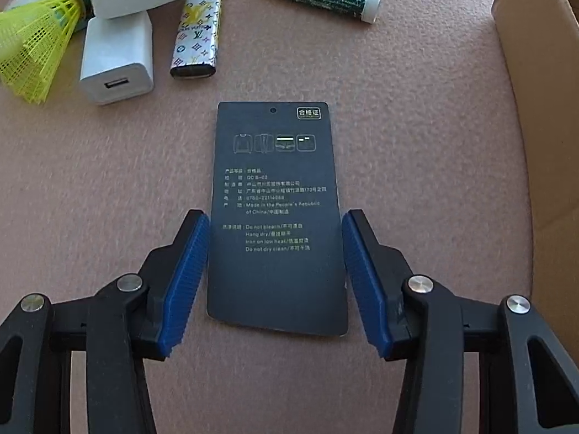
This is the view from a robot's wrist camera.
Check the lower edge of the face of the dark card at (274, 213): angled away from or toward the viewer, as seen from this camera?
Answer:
Toward.
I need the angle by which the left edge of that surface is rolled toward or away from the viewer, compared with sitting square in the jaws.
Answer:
Away by 1°.
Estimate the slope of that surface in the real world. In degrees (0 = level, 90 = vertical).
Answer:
2°.
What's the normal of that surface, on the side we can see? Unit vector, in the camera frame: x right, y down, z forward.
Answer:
(0.02, -0.30, -0.95)
